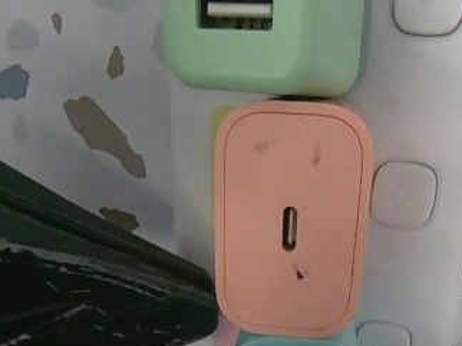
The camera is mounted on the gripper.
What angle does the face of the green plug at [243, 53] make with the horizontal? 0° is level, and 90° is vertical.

4°

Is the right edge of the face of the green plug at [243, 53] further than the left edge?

Nope

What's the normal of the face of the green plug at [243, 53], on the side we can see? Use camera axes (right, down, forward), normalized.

(-0.35, 0.15, -0.92)

